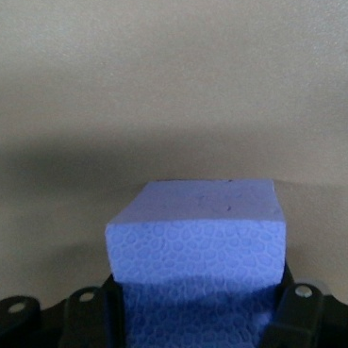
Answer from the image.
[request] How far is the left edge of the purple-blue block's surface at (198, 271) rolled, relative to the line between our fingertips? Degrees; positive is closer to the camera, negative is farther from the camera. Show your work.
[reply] Normal (right, down, forward): [-0.16, 0.27, -0.95]
Line between the fingertips: [0.99, 0.00, -0.15]
Result: -1
